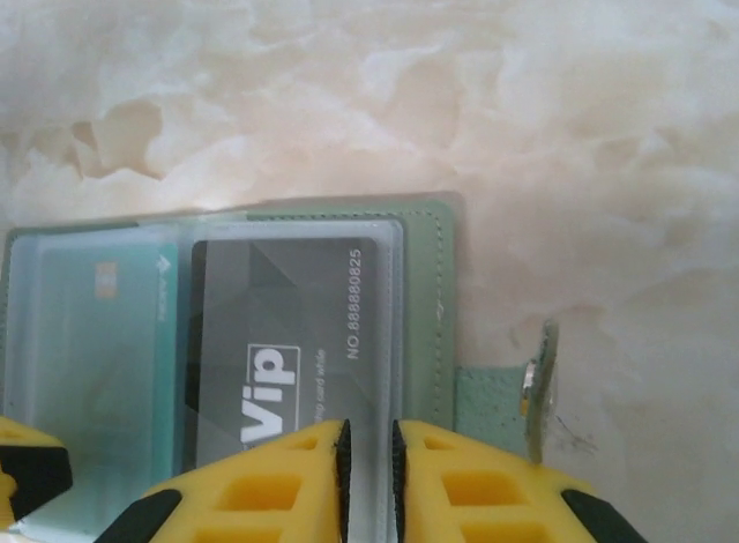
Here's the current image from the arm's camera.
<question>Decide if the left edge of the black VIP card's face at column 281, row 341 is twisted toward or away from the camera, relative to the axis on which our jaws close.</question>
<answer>away from the camera</answer>
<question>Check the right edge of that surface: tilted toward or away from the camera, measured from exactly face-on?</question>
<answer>toward the camera</answer>
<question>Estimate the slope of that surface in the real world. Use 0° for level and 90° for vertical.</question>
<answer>3 deg</answer>
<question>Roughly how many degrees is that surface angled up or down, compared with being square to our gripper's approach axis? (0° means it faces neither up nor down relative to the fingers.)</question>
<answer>up by 30 deg</answer>
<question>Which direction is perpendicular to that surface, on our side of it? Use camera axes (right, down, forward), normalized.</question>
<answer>(-0.25, -0.06, -0.97)</answer>
